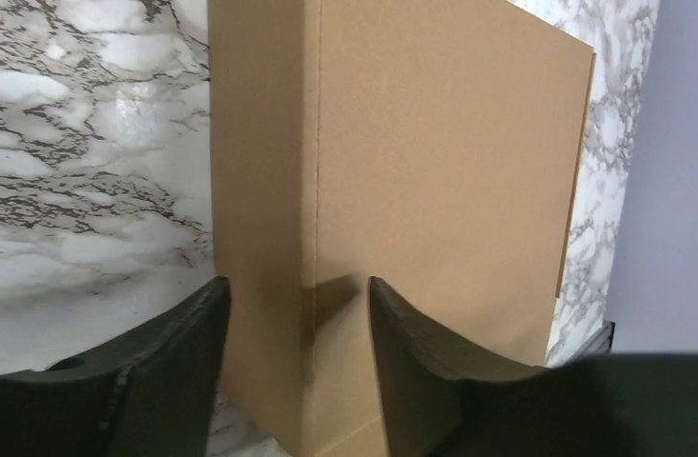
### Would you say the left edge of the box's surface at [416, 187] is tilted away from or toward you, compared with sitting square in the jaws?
Toward.

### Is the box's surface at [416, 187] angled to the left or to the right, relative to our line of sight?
Right.

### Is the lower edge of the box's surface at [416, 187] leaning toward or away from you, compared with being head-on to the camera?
Away.

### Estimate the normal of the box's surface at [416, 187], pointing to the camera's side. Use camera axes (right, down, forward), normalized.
[0.71, 0.17, -0.68]

